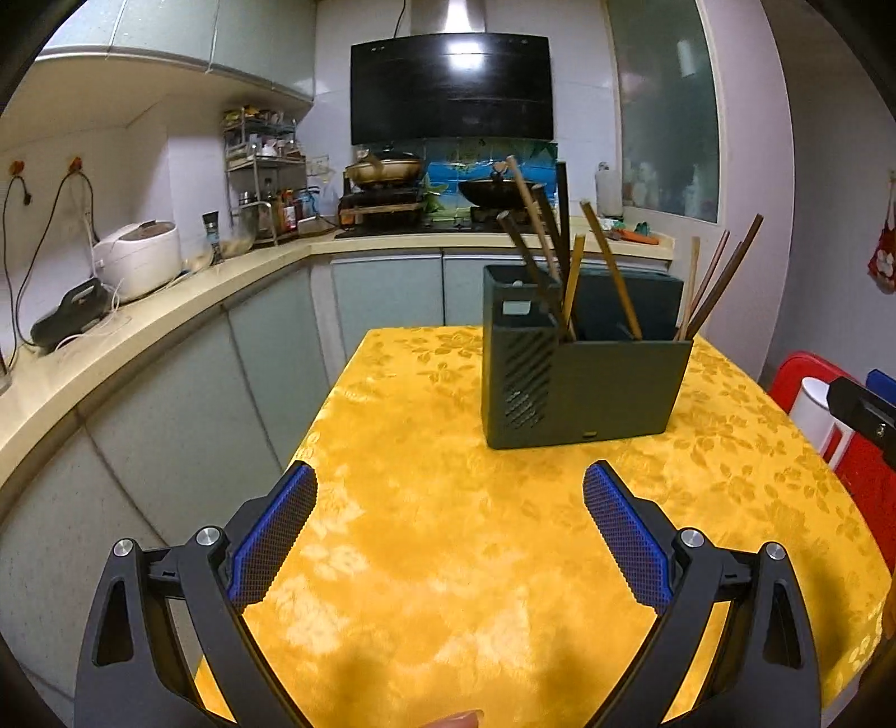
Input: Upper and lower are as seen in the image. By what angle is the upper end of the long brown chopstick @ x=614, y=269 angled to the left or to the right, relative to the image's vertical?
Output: Left by 22 degrees
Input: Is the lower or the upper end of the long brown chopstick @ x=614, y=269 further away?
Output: Lower
